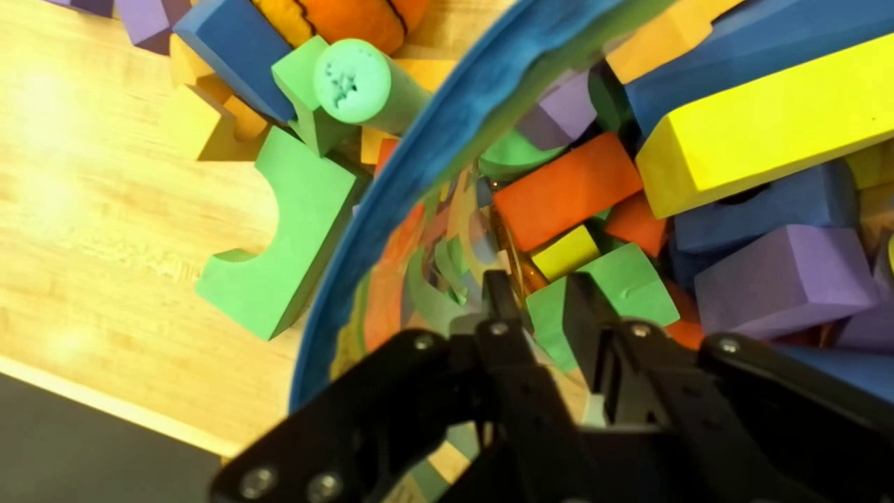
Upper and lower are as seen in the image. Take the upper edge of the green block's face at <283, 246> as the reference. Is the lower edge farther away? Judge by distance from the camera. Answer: yep
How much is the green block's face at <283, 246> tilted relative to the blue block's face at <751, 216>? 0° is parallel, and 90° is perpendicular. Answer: 42 degrees
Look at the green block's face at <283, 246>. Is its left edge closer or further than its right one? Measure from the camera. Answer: further
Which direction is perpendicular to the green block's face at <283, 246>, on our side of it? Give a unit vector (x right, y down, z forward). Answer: [-0.24, 0.15, -0.96]
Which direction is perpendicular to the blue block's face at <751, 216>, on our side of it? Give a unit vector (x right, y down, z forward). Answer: [-0.83, 0.02, -0.56]
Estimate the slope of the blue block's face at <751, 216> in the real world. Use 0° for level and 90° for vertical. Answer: 45 degrees
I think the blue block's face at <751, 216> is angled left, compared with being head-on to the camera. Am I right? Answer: yep
